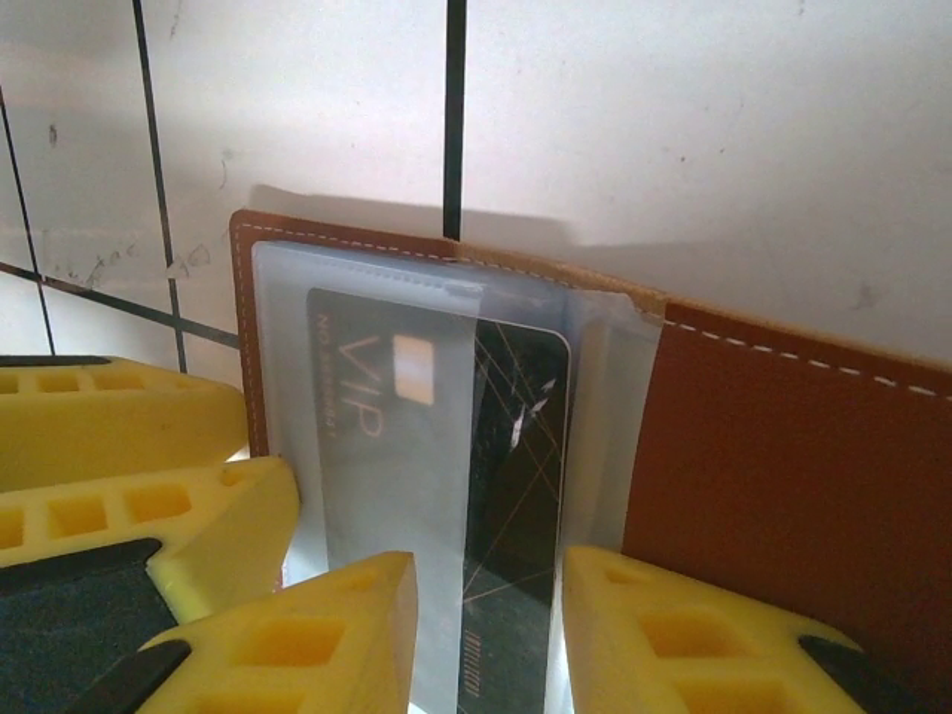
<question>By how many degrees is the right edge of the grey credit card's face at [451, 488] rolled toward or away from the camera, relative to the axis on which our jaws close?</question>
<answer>35 degrees toward</answer>
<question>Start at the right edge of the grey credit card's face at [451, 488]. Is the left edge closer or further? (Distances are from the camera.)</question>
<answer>Further</answer>
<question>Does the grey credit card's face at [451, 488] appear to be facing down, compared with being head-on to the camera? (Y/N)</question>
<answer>Y</answer>
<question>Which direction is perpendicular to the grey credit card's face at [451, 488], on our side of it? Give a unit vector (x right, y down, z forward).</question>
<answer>[-0.57, 0.23, -0.79]</answer>
